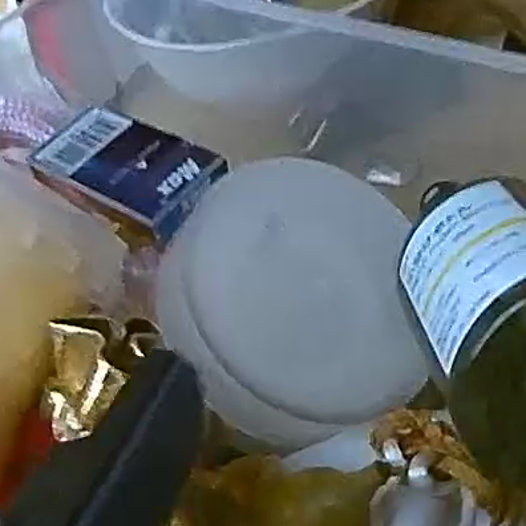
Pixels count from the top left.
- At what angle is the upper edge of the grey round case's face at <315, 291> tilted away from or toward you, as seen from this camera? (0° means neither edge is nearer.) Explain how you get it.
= Normal (right, down, forward): x=0.20, y=-0.37, z=-0.91
Result: 21° away
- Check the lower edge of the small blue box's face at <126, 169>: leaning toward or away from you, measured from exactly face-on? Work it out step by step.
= Normal (right, down, forward): x=-0.17, y=-0.65, z=-0.74
Result: toward
